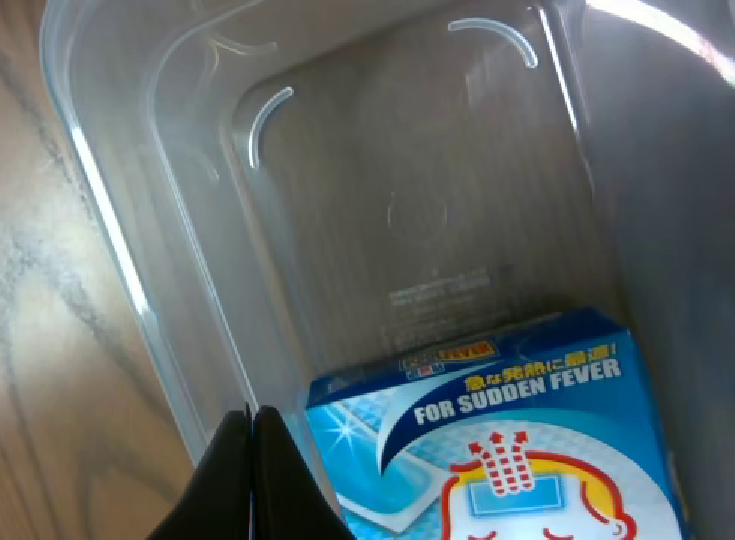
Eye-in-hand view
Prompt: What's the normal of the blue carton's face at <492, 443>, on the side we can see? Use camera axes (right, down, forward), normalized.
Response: [0.05, 0.22, -0.97]

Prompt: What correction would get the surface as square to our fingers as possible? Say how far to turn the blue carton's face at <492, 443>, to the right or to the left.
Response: turn it right by 10°

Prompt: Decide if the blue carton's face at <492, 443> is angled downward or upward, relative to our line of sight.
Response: down

